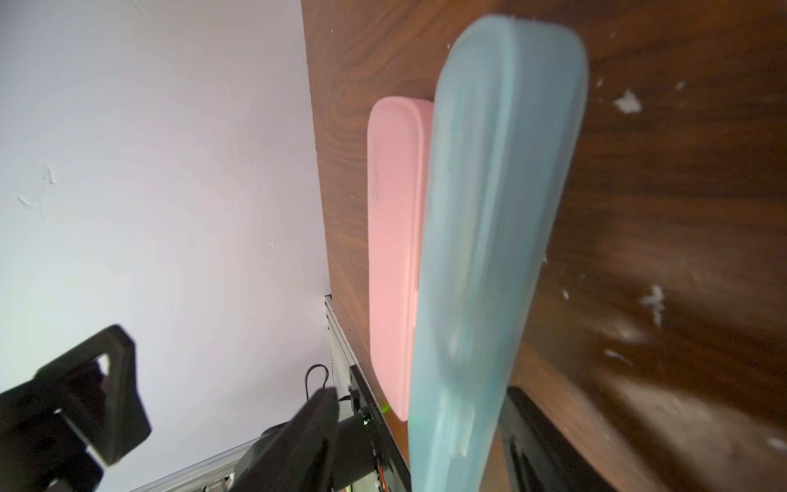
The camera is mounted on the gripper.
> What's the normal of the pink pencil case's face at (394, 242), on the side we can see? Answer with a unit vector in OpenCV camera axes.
(-0.89, 0.16, -0.42)
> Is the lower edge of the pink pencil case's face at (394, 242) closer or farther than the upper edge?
Farther
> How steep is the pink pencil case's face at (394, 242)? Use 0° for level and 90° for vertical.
2 deg
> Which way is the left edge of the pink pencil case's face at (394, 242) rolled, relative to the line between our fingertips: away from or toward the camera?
Away
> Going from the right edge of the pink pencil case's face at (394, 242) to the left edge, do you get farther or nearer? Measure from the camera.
Farther
